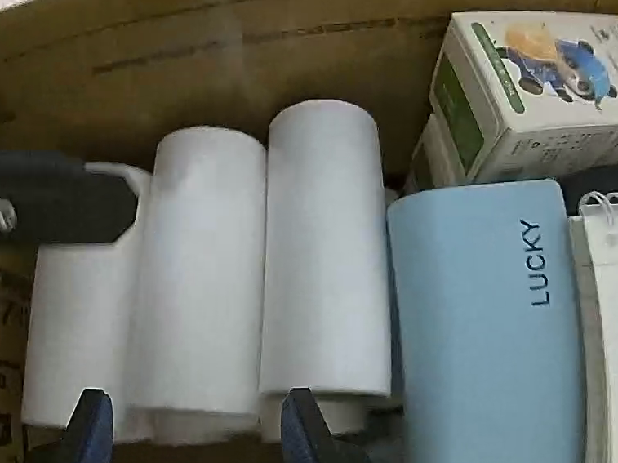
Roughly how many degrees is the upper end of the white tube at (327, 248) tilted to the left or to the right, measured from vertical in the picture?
Right by 2°
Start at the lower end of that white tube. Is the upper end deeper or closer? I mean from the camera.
Deeper
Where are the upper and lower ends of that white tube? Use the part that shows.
(327, 100) and (318, 397)
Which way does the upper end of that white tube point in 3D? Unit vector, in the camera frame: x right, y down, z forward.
x=0.04, y=-0.91, z=0.42
